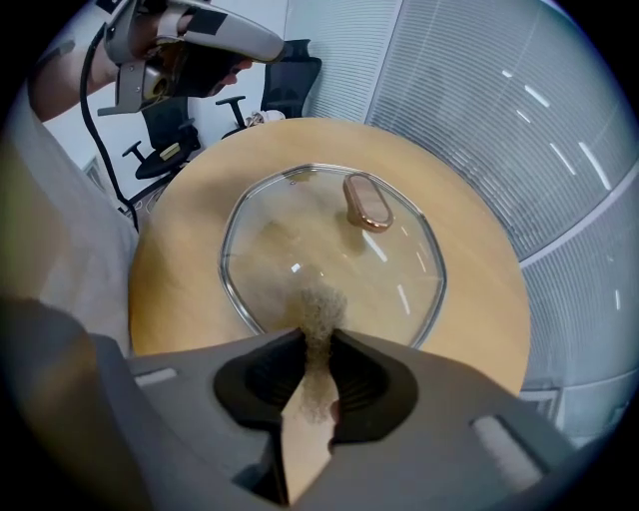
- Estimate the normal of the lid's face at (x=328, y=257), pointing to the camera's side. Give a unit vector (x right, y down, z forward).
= [0.13, -0.45, -0.88]
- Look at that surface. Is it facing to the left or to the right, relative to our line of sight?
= Right
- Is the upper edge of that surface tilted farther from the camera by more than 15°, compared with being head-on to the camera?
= Yes
